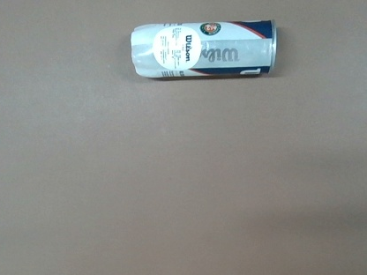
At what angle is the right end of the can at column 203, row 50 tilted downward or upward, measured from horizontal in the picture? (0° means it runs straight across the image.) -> 1° up
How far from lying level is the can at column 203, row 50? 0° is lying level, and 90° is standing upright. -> 1°
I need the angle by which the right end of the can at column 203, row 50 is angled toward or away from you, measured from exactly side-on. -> 1° toward
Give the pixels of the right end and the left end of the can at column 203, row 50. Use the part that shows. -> column 276, row 48 and column 131, row 52
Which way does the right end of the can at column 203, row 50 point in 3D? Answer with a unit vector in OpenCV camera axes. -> [1.00, -0.02, -0.08]
